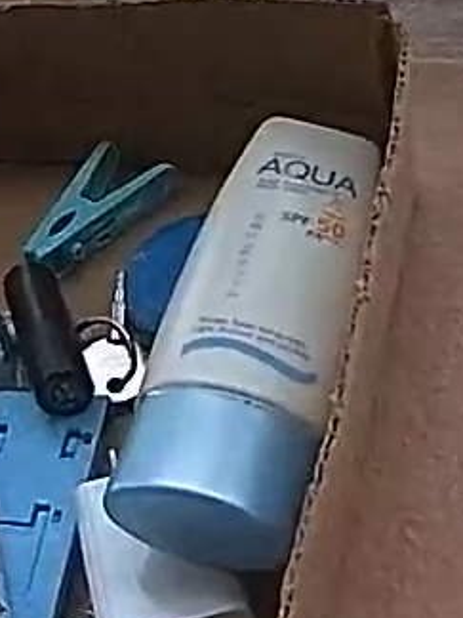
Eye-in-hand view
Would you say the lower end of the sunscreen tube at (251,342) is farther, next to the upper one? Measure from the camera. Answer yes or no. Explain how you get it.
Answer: Ends: lower (184,559); upper (320,124)
Axis, upper to lower (right, down, forward): [-0.24, 0.70, -0.68]
Result: No
